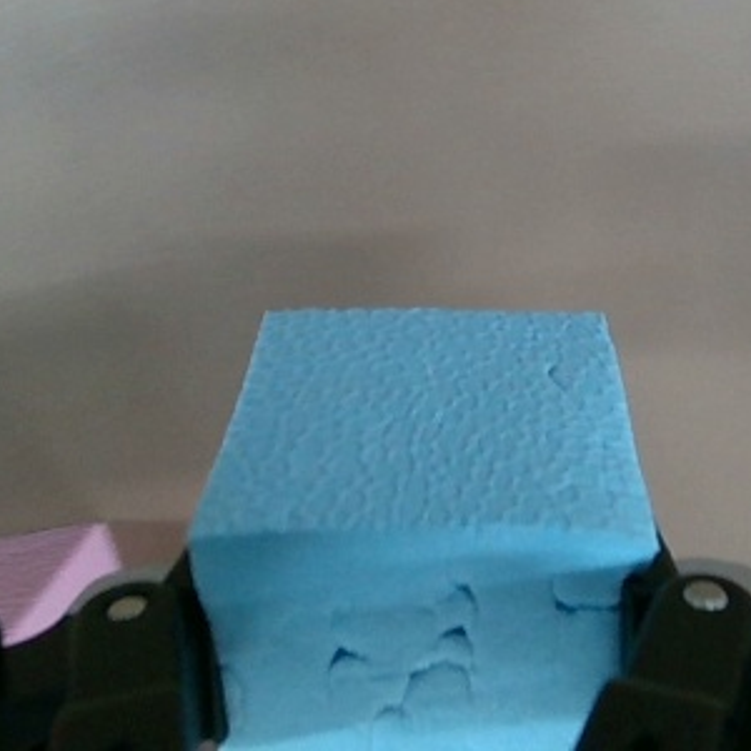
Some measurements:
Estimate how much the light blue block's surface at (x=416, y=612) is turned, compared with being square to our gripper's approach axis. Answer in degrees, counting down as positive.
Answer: 3
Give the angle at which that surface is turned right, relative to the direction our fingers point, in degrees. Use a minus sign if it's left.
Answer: 1
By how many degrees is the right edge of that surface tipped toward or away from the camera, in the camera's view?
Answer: 3° toward
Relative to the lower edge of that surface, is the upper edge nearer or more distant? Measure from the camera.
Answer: Nearer
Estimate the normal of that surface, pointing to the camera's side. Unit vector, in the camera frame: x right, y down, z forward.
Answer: x=-0.09, y=0.38, z=-0.92
